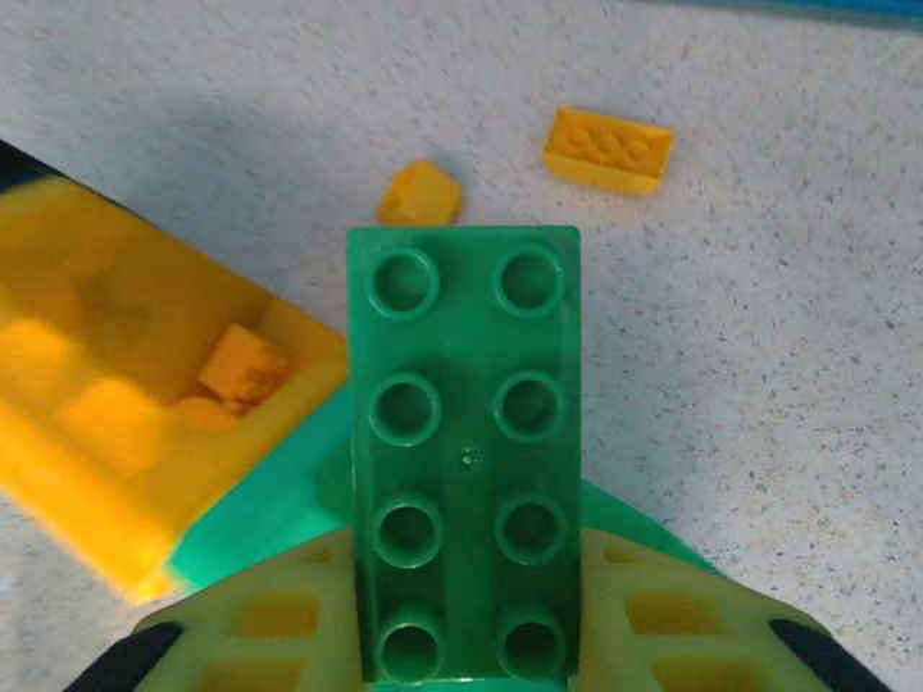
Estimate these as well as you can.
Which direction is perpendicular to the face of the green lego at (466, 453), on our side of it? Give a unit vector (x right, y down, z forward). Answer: [0.01, 0.06, -1.00]
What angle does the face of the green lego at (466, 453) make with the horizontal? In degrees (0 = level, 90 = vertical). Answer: 21°
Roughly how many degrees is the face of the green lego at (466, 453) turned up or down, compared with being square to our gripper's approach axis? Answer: 22° up
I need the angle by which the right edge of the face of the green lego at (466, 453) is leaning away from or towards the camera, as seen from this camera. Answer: 1° away from the camera
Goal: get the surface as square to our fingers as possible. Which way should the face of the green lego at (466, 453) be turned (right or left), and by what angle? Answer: Turn it 1° left
